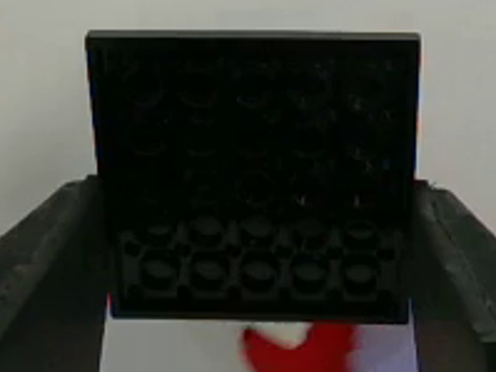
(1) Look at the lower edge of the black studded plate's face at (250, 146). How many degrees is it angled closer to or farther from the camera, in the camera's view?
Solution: 26 degrees farther from the camera
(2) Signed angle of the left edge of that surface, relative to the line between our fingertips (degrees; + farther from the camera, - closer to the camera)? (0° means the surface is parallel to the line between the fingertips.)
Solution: 2
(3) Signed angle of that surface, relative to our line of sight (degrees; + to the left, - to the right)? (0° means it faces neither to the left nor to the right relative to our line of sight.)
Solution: 5
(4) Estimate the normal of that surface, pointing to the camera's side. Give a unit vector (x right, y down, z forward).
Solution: (-0.08, 0.47, -0.88)
